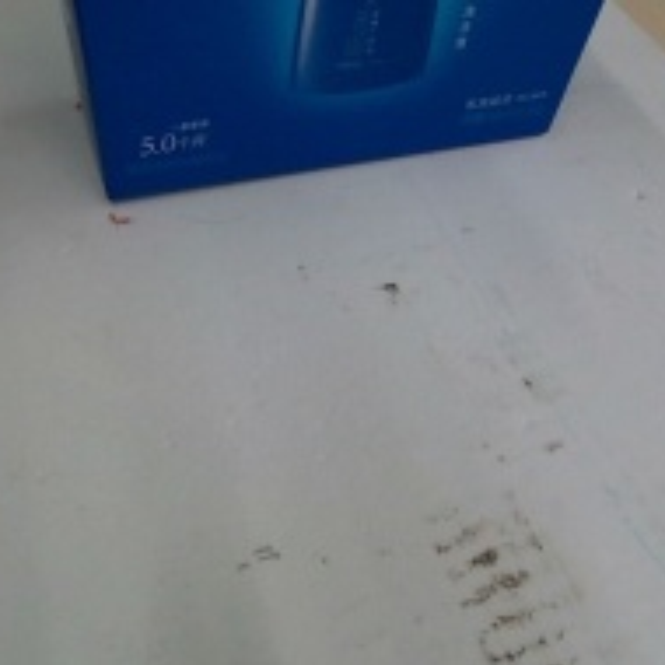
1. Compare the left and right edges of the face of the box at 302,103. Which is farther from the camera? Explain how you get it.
Normal (right, down, forward): [0.32, 0.75, -0.59]
Result: Right.
